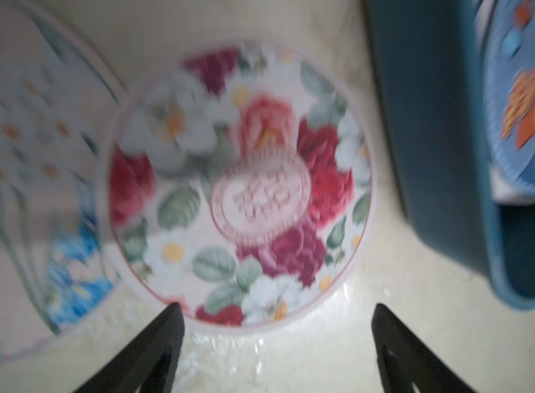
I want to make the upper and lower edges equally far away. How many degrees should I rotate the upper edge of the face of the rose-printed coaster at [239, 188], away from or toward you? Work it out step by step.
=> Normal (right, down, forward): (0.25, 0.17, -0.95)
Result: turn it 8 degrees away from me
